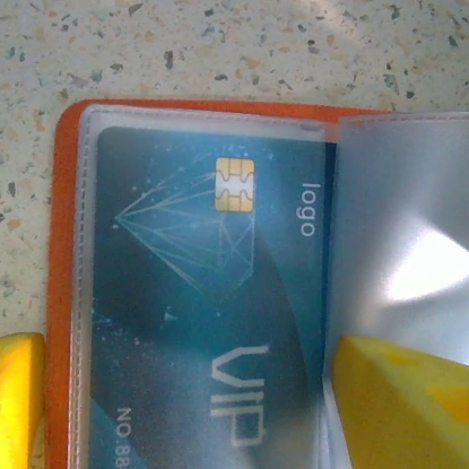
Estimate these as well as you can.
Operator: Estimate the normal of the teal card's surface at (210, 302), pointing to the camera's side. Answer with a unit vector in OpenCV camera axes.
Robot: [0.22, 0.03, -0.97]
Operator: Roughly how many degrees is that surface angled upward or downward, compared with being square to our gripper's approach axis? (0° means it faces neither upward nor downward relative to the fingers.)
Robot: 30 degrees up
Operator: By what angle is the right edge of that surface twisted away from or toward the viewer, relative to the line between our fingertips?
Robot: 7 degrees away
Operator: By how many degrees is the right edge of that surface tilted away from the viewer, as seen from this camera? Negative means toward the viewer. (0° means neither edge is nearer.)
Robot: 10
